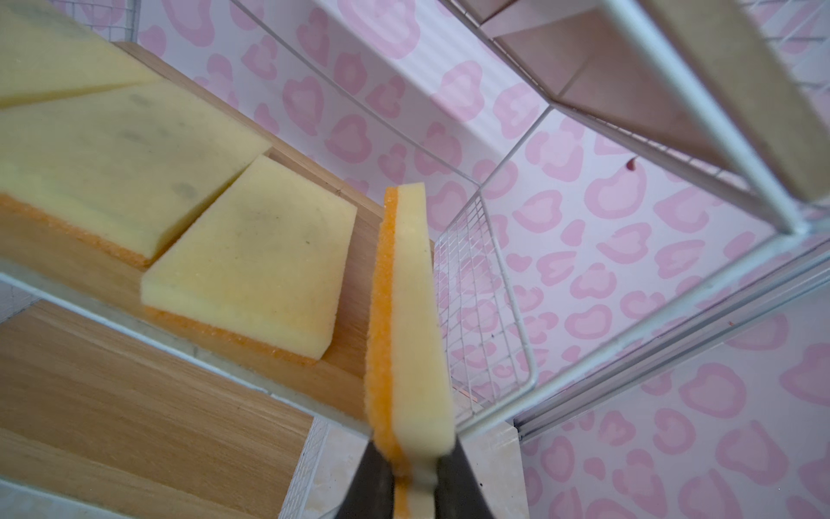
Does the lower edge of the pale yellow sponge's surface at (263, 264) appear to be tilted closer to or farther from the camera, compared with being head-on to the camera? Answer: Closer to the camera.
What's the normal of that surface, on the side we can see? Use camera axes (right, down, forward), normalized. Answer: [0.57, -0.66, -0.50]
